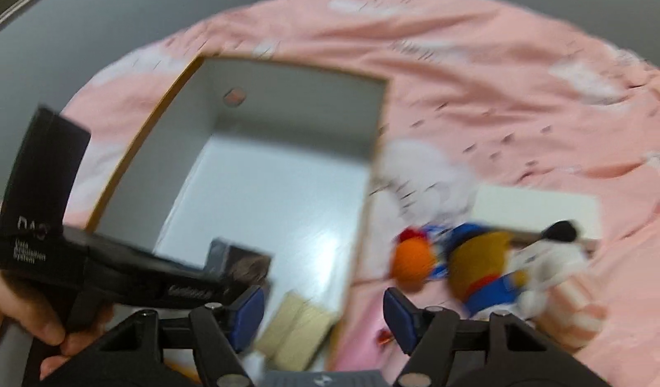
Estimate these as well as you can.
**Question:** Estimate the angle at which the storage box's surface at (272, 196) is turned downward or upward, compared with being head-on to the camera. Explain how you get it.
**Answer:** Normal (right, down, forward): [0.05, -0.49, -0.87]
Result: 29 degrees upward

